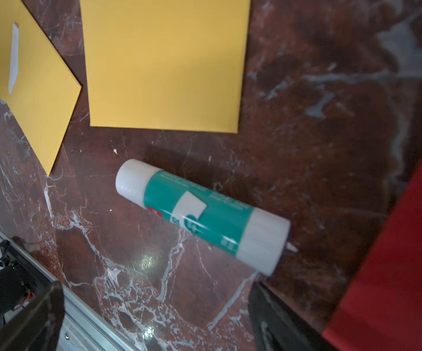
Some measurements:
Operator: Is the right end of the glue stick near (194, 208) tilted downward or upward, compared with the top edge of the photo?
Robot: Downward
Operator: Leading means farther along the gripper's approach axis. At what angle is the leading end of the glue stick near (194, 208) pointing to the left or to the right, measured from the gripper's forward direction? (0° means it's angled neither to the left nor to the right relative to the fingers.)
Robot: To the left by 54°
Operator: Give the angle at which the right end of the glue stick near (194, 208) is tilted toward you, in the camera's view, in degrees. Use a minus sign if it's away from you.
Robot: 18
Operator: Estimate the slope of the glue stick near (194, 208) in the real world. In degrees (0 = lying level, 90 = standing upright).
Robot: 1°
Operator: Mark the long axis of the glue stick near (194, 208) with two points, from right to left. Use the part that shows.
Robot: (289, 255) and (118, 169)
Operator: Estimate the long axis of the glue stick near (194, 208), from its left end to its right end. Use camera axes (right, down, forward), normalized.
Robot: (0.90, 0.35, -0.25)
